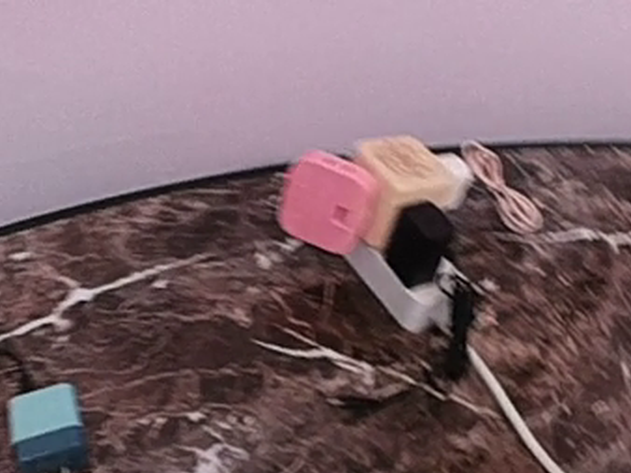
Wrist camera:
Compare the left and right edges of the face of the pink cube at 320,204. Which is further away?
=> Left.
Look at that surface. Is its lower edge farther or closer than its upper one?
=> Farther.
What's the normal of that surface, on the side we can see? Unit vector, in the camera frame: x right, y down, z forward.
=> (-0.35, 0.55, -0.76)
